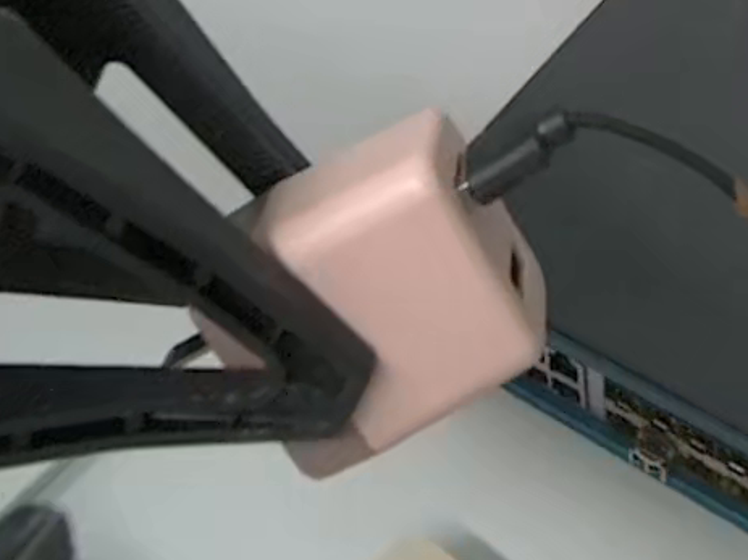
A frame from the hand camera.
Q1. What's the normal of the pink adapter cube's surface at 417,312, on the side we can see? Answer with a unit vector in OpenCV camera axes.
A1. [-0.14, 0.52, -0.84]

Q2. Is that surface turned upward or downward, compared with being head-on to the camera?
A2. down

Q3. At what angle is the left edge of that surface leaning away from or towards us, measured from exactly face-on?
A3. 7° away

